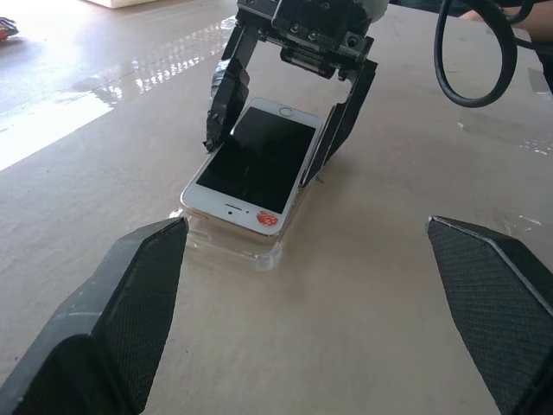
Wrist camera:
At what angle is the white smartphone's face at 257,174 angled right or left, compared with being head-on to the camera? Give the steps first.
Normal (right, down, forward): x=0.10, y=-0.68, z=-0.73
Result: right by 5°

